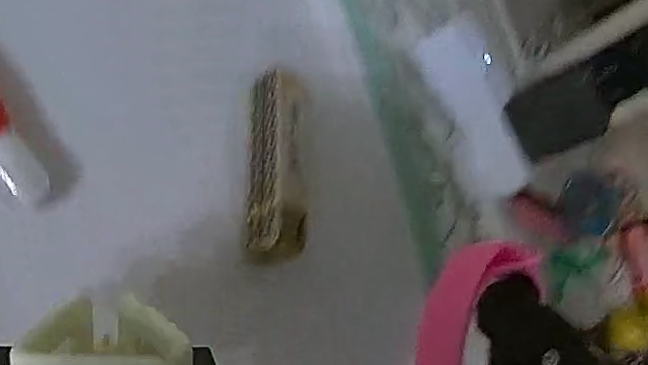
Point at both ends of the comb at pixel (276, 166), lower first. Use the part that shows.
(275, 264) and (273, 68)
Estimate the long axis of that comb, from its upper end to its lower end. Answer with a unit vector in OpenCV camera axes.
[0.03, 0.91, -0.41]
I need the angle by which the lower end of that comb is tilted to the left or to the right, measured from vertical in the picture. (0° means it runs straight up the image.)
0°
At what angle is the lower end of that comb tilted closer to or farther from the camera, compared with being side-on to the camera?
26° closer to the camera
